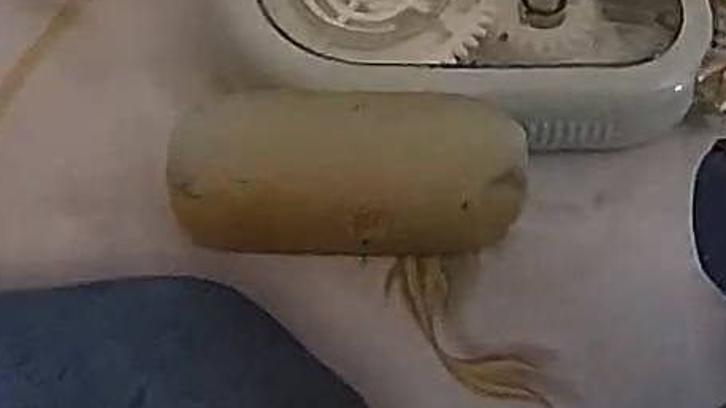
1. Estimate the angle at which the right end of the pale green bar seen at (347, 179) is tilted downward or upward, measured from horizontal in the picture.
4° down.
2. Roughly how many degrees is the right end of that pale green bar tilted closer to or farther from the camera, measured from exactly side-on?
2° farther.
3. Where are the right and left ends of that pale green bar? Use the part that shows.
(529, 190) and (166, 162)
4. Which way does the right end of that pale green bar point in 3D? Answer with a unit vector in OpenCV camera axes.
(1.00, 0.08, 0.04)
